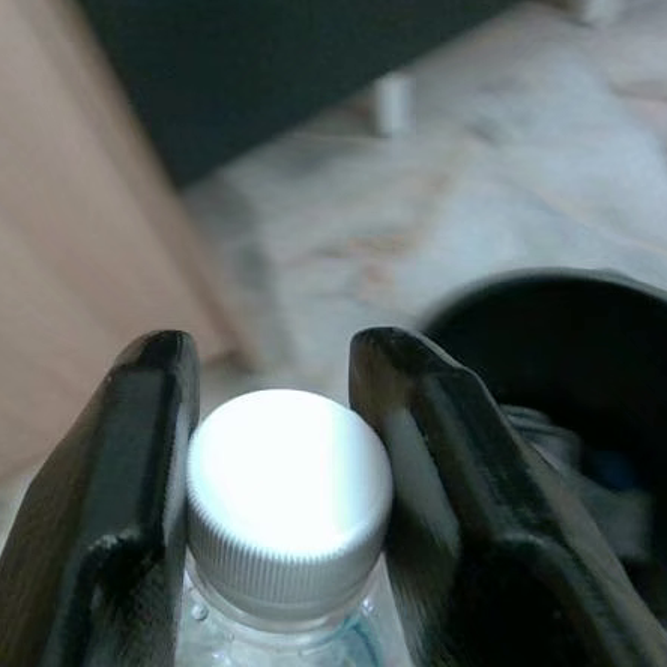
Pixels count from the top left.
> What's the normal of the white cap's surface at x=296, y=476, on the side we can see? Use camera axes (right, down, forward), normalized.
[0.11, -0.76, -0.64]
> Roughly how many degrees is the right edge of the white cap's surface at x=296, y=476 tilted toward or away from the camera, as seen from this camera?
away by 6°
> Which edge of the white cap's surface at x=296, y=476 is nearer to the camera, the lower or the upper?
lower
